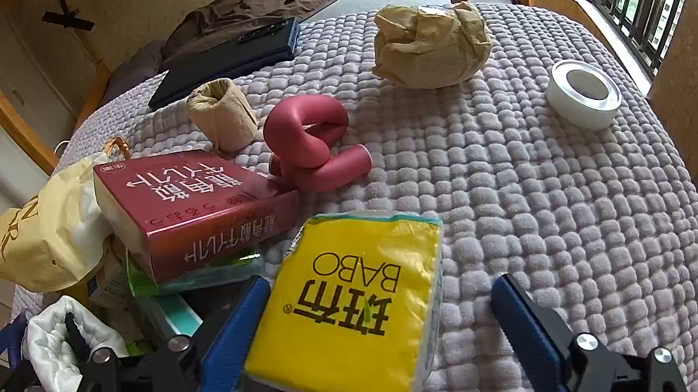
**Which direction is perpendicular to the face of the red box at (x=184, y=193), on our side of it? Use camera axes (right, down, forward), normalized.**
(0.24, -0.91, -0.34)

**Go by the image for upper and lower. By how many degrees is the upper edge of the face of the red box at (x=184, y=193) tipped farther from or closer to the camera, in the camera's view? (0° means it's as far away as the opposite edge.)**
66 deg farther

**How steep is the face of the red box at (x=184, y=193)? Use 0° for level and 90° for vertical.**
46 deg

